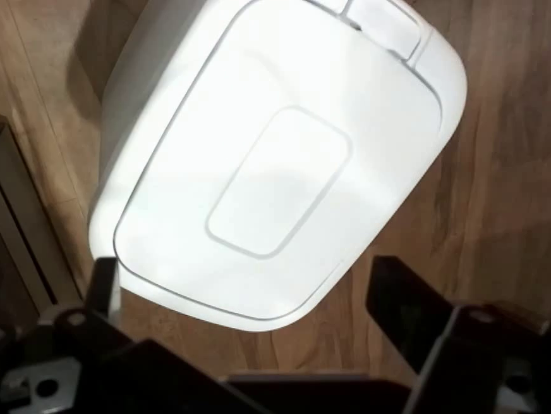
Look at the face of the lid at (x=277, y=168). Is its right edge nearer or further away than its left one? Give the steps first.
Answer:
Normal (right, down, forward): [0.32, 0.45, -0.83]
Result: further away
